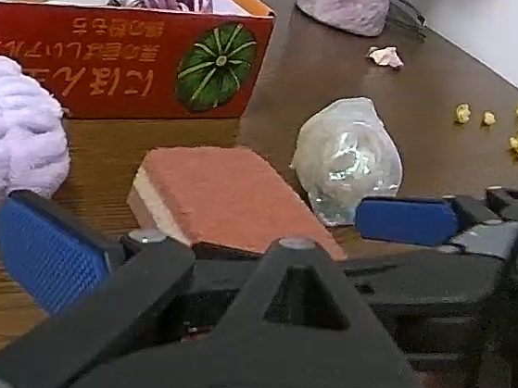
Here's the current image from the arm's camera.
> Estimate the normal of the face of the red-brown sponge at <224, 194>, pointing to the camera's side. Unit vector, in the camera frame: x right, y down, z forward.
(0.31, -0.83, -0.47)
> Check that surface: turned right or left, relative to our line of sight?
right
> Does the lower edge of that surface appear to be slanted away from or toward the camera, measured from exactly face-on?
toward
